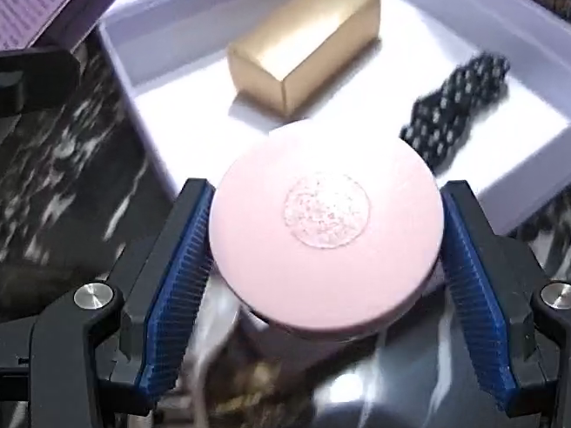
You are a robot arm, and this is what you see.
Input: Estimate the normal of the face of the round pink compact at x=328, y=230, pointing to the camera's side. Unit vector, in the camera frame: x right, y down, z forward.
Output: [-0.16, -0.36, -0.92]
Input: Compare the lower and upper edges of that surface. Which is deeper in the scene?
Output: upper
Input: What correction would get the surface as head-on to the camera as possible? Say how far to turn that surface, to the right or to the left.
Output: turn it right by 6°
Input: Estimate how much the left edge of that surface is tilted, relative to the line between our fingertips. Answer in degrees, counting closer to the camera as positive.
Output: -6
